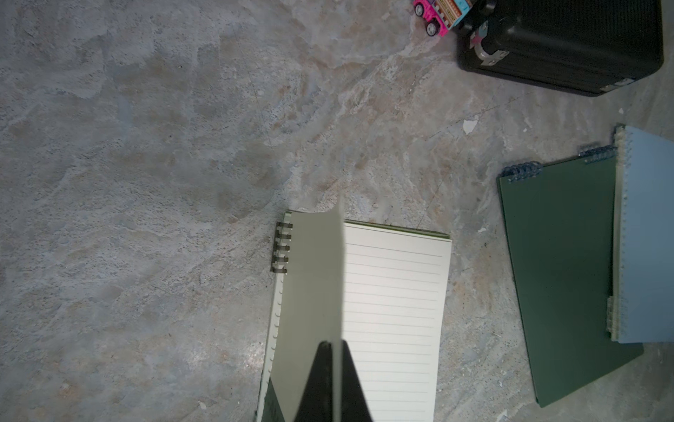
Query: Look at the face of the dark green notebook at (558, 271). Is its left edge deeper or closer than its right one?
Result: Closer
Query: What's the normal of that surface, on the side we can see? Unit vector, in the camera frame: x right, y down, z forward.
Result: x=0.21, y=-0.02, z=-0.98
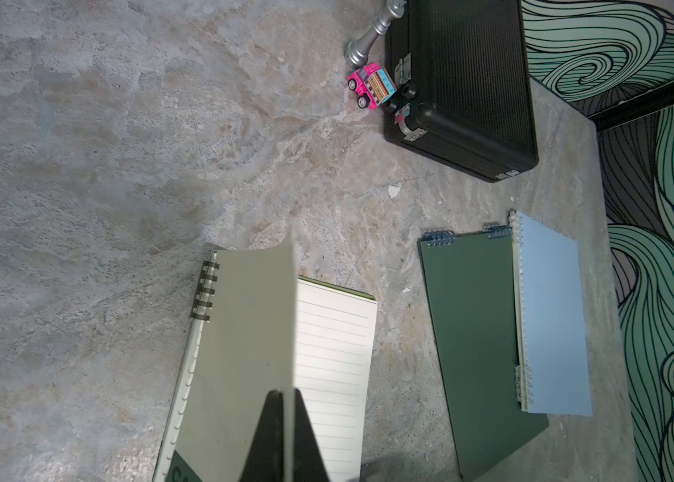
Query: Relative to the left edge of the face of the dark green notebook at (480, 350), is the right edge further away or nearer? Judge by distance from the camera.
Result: Further away
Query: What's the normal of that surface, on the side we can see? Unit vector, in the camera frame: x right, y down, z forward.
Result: x=0.54, y=-0.16, z=-0.83
